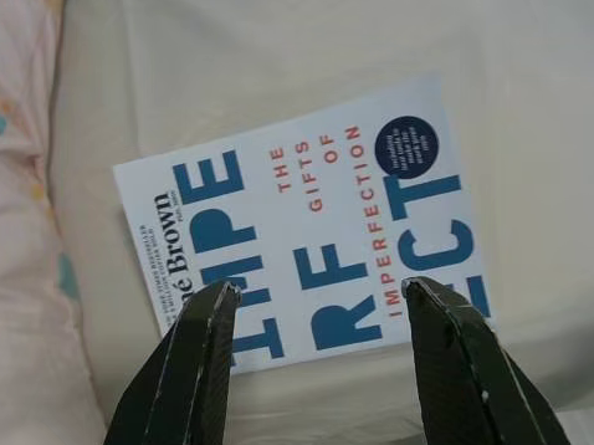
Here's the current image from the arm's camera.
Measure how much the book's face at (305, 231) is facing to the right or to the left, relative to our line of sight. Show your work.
Normal (right, down, forward): [-0.13, 0.00, -0.99]
Result: 7° to the left
